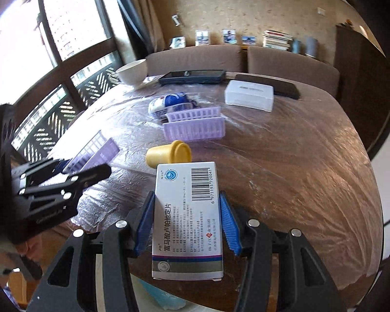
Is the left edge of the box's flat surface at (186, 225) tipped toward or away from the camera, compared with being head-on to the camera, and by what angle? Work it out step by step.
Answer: Normal (right, down, forward): [-0.03, -0.56, -0.82]
Result: Away from the camera by 5°.
